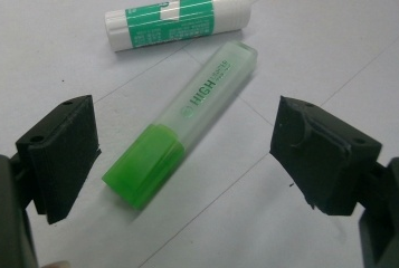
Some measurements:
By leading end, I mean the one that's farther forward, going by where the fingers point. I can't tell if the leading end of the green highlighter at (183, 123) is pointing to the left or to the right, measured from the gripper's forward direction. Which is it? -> Right
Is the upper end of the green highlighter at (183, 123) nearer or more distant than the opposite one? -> More distant
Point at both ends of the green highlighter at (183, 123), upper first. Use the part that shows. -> (250, 46) and (120, 196)
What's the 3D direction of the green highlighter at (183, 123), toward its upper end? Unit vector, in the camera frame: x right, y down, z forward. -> [0.58, -0.71, 0.40]
